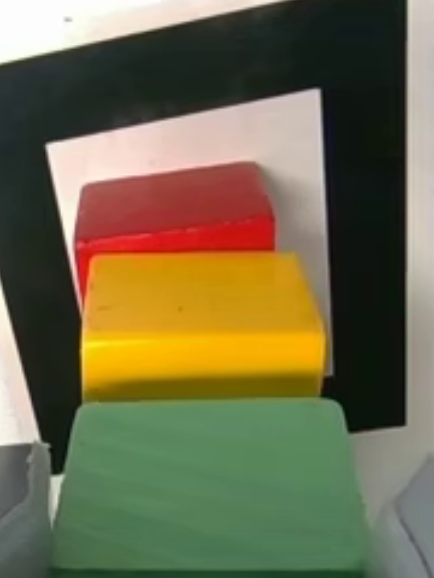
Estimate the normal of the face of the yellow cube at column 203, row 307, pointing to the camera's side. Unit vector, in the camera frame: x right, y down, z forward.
x=-0.01, y=-0.92, z=-0.40

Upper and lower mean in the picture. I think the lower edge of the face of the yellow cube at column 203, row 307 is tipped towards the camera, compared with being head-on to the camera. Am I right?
yes

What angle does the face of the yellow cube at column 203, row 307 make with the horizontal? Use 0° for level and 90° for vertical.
88 degrees

